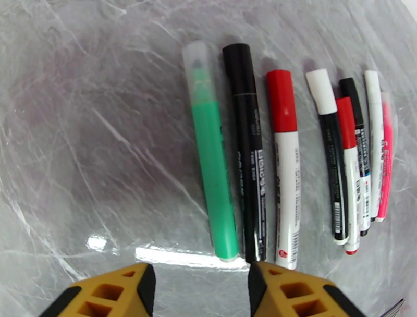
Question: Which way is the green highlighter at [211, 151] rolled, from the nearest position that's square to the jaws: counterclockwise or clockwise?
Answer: Counterclockwise

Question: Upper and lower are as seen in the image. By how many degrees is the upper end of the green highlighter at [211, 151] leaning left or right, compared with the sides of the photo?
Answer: 8 degrees left

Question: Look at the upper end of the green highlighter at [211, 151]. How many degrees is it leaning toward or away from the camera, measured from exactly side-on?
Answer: 4 degrees toward the camera

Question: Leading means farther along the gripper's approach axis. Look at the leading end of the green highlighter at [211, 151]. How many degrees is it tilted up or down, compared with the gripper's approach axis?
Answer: 69 degrees up

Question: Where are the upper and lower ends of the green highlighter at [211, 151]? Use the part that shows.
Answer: [193, 41] and [226, 261]

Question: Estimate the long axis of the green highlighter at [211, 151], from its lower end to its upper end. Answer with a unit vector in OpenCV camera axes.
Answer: x=-0.15, y=-0.99, z=-0.08

